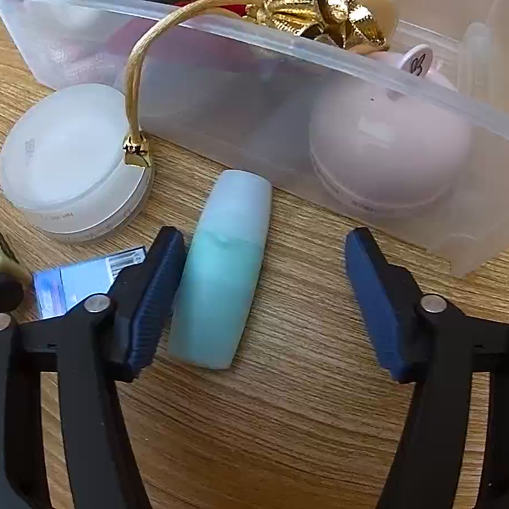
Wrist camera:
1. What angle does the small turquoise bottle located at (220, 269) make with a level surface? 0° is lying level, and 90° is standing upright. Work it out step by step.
Ends: upper (244, 171); lower (196, 365)
Axis, lower to upper (right, down, forward): x=0.20, y=-0.94, z=0.27
Up: x=-0.04, y=-0.33, z=-0.94
Result: 3°.
